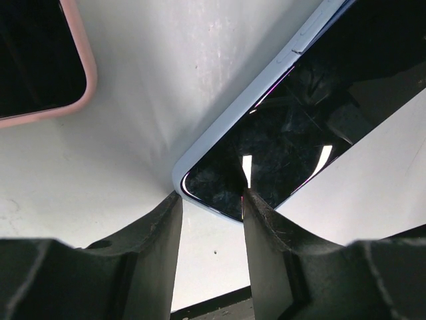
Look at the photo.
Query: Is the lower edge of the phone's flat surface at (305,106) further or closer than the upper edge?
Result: Further
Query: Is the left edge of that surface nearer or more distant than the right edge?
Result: Nearer
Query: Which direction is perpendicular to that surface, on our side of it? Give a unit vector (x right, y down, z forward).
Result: (0.26, 0.57, -0.78)
